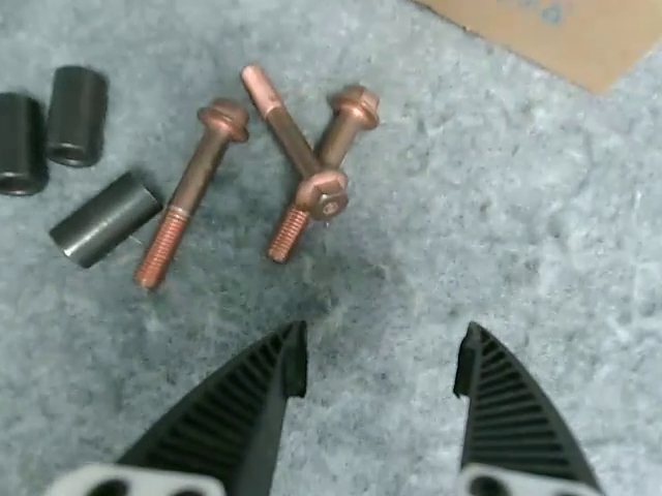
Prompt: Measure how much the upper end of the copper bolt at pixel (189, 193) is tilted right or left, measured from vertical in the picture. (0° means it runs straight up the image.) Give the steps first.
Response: Ends: upper (233, 101); lower (142, 287)
Result: 26 degrees right

